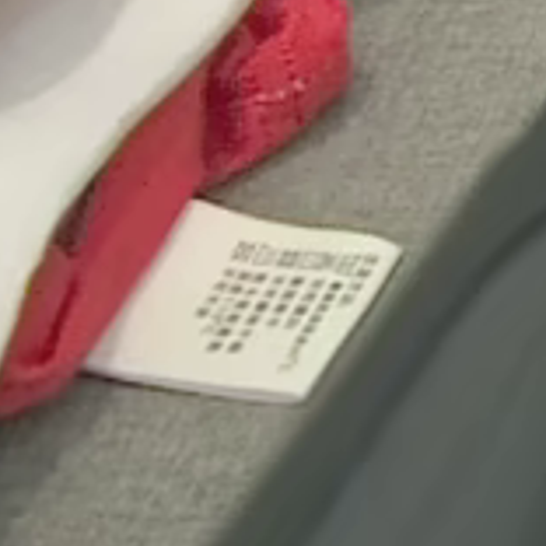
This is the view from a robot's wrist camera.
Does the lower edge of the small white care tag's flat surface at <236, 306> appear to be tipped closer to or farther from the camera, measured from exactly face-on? closer
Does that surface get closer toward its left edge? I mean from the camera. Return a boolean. false
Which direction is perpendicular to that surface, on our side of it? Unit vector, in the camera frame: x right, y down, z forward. [-0.27, -0.60, -0.75]
